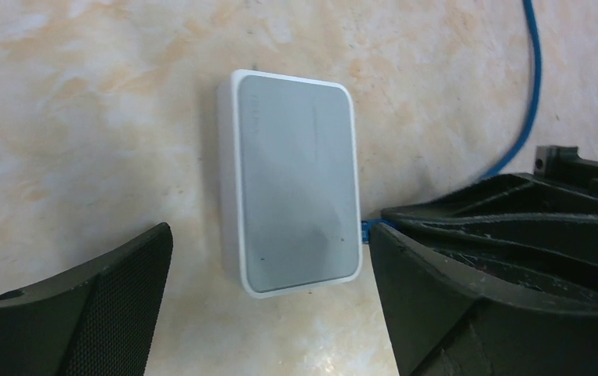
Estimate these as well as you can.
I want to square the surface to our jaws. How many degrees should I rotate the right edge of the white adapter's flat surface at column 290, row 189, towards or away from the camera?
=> Turn it towards the camera by 28 degrees
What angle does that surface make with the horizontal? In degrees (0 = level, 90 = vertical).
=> 0 degrees
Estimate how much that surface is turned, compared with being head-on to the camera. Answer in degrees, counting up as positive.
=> 4
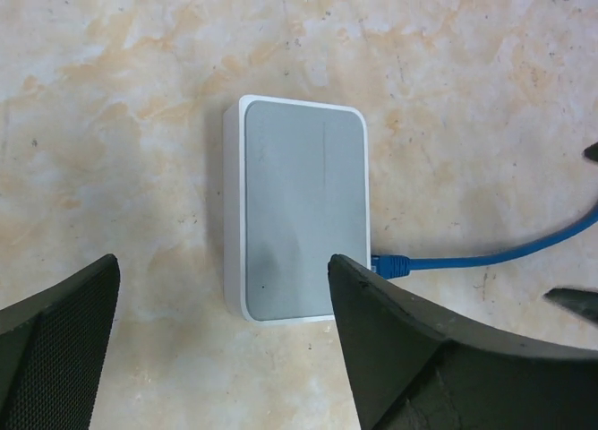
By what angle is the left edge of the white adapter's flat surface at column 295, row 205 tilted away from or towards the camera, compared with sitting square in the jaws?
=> Towards the camera by 19 degrees
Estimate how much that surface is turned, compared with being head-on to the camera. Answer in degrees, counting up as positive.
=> 4
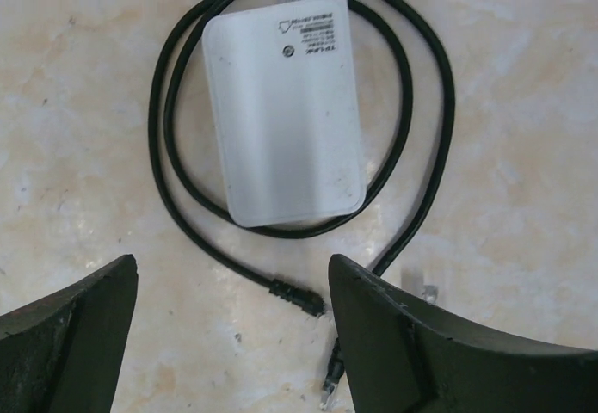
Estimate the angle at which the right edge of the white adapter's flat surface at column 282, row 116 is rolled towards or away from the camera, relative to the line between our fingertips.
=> Towards the camera by 6 degrees
